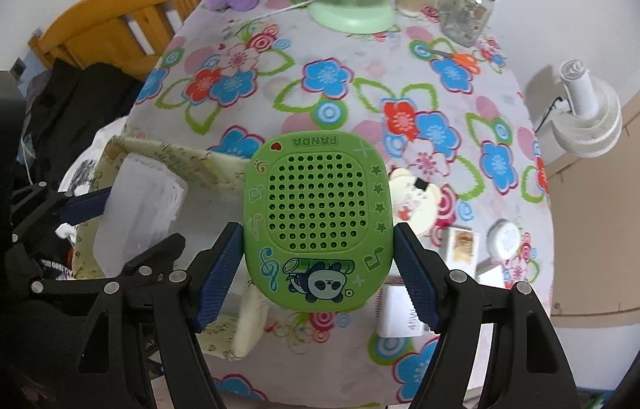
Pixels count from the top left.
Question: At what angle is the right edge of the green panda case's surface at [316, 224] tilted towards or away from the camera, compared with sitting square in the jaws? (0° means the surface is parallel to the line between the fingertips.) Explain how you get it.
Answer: Normal (right, down, forward): (-0.02, -0.13, -0.99)
Line between the fingertips: (1.00, 0.00, 0.01)
Result: Towards the camera by 2°.

